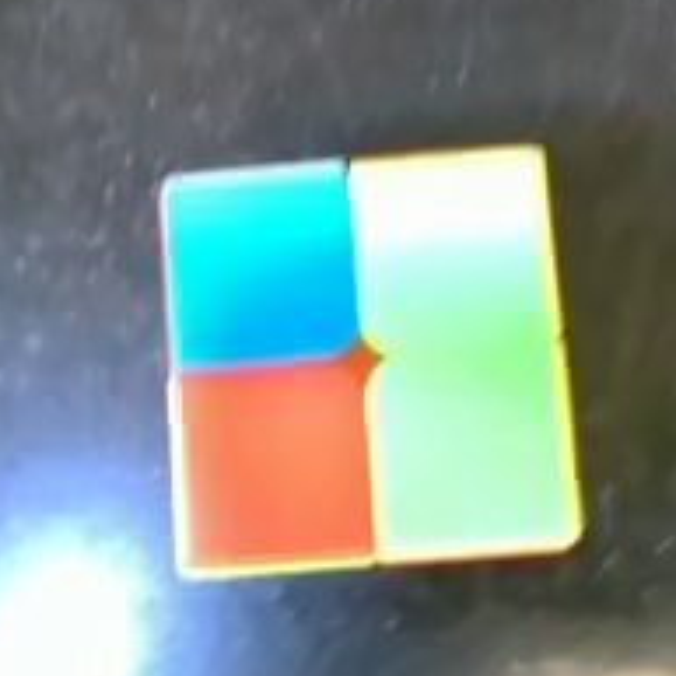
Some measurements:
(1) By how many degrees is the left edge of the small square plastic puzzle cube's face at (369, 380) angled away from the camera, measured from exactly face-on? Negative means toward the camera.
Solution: 6
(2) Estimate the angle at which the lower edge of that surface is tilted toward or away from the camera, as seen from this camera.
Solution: 0°
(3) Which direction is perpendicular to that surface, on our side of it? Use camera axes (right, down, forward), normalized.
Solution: x=-0.12, y=-0.04, z=-0.99
